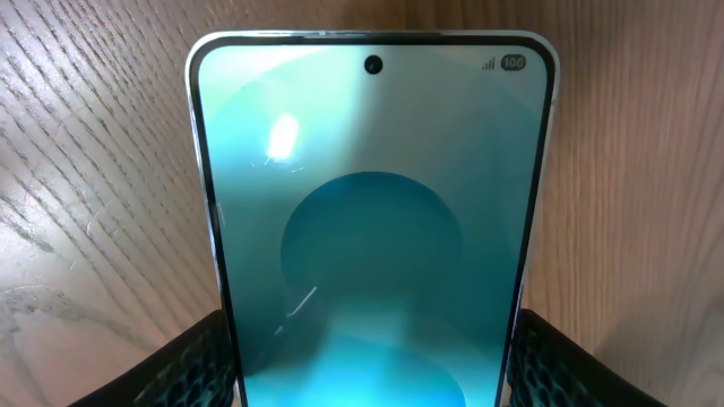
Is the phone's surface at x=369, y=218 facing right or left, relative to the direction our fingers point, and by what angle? 1° right
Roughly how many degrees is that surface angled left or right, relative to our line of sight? 1° right
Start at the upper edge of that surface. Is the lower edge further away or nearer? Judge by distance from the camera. Further away
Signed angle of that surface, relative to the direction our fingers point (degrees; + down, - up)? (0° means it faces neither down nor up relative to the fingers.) -8
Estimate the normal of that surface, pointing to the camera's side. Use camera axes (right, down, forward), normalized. [0.00, 0.31, -0.95]
